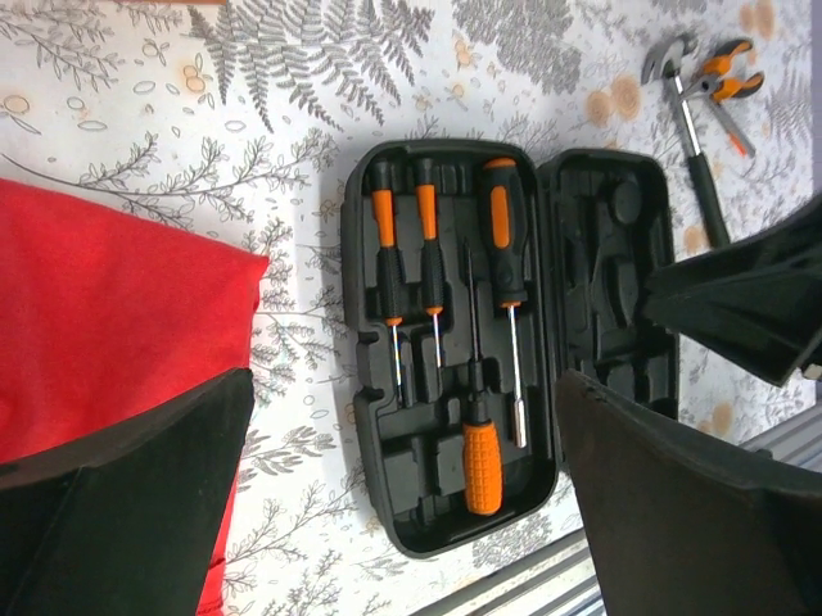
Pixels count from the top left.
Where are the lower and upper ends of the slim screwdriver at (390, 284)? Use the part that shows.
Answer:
(401, 405) and (379, 160)
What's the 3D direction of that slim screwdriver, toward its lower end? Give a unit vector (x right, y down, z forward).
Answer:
[0.08, 0.99, 0.09]
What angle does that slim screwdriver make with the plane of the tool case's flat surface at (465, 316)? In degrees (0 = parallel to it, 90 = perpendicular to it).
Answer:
1 deg
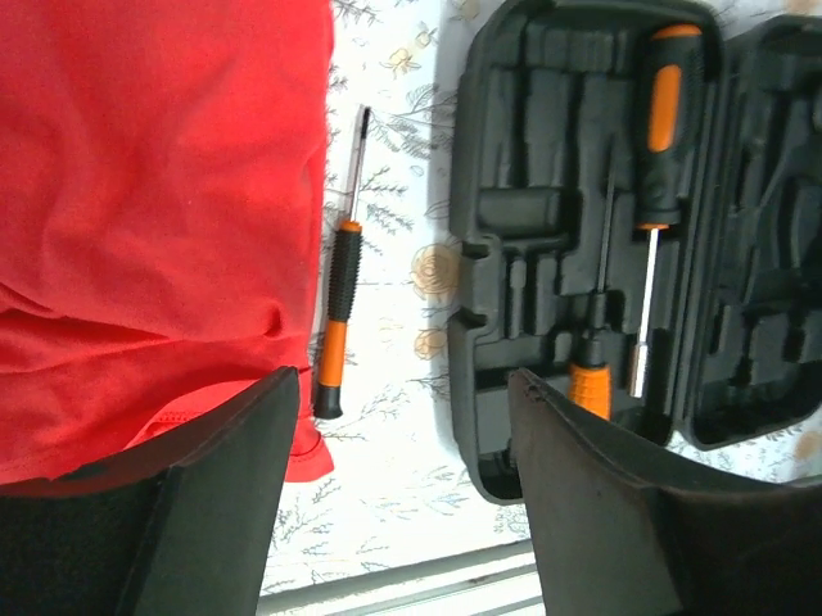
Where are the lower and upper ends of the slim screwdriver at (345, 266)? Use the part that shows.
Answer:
(324, 419) and (366, 106)
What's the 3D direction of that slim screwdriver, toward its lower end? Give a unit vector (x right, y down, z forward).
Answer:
[-0.15, 0.99, 0.09]
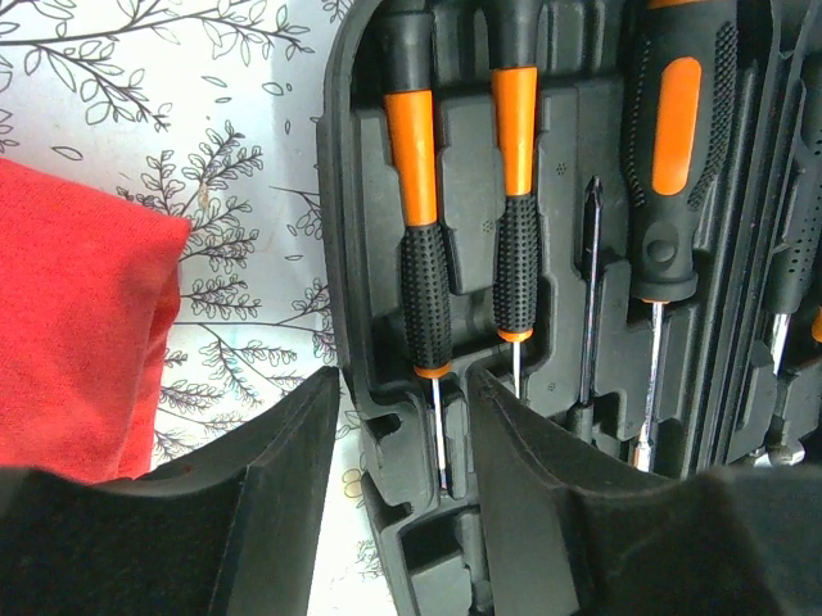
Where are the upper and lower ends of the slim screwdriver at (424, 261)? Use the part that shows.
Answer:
(401, 11) and (444, 489)
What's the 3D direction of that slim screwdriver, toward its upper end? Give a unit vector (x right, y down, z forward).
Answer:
[-0.09, -0.91, -0.40]
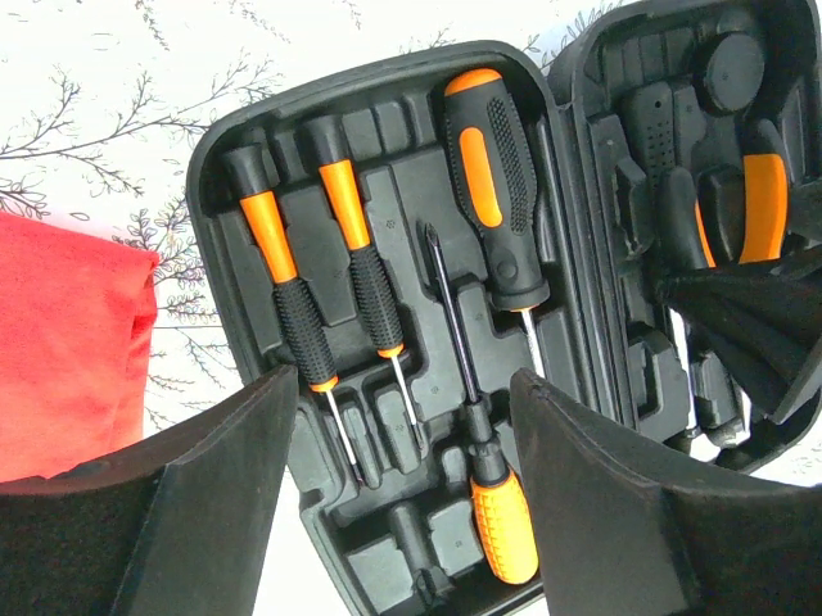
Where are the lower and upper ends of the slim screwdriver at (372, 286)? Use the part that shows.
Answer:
(422, 448) and (319, 117)
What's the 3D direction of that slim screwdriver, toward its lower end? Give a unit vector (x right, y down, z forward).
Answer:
[0.26, 0.91, 0.31]
